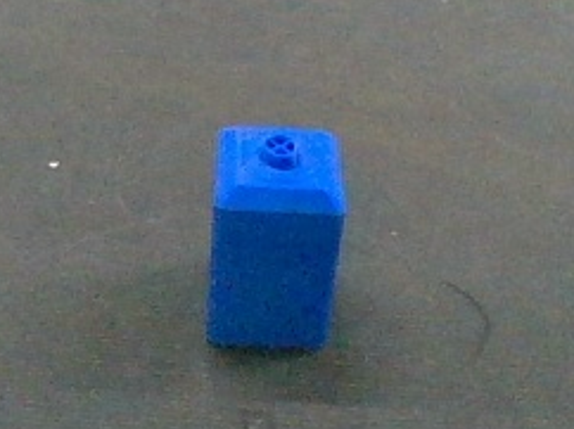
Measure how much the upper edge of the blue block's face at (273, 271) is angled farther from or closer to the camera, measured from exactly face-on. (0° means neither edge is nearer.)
43° closer to the camera

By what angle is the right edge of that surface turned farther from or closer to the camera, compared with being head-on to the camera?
1° farther from the camera

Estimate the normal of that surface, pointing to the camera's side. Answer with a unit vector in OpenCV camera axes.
(0.03, 0.64, -0.77)

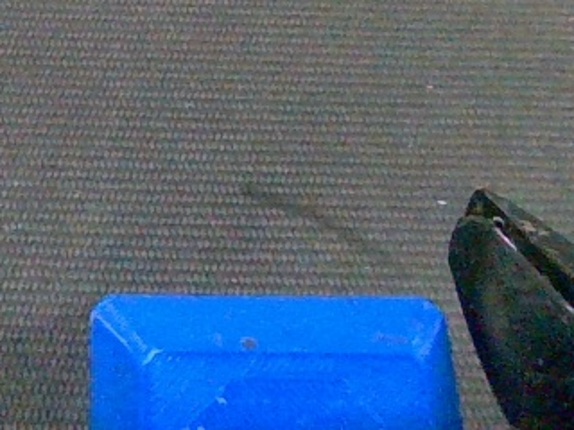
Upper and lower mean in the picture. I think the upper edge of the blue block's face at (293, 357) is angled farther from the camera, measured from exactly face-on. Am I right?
yep

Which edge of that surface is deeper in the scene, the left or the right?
the right edge

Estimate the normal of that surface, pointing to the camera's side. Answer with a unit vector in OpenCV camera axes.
(0.17, -0.82, -0.55)

